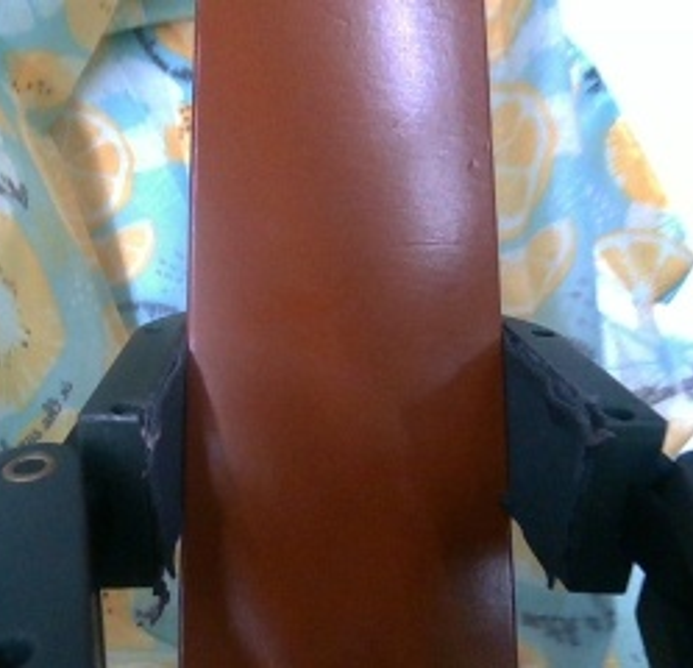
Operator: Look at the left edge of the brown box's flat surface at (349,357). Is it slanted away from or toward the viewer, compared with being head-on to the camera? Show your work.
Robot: Normal (right, down, forward): (0.14, -0.15, -0.98)
Result: Toward the viewer
